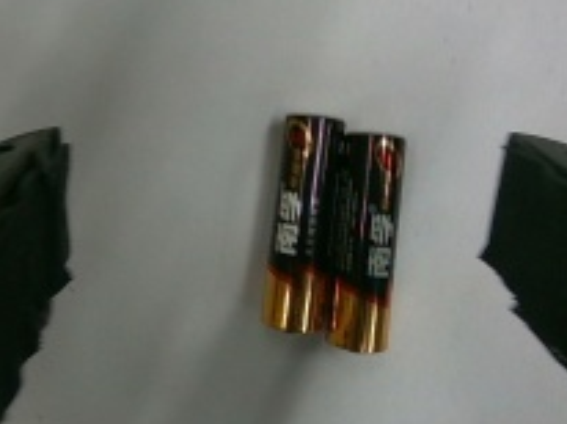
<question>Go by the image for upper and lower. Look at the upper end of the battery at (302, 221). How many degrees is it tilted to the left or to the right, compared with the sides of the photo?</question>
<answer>right by 5°</answer>
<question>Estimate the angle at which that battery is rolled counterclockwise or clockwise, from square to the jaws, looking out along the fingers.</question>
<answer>CW by 5°</answer>
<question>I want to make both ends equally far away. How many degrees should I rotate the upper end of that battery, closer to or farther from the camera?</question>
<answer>turn it farther from the camera by 6°</answer>
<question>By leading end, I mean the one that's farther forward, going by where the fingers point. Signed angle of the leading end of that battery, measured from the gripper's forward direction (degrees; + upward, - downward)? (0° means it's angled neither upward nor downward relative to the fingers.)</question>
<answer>72</answer>
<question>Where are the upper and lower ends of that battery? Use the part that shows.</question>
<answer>(310, 115) and (293, 330)</answer>
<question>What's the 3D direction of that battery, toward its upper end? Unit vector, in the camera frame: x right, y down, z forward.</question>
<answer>x=0.08, y=-0.99, z=-0.09</answer>
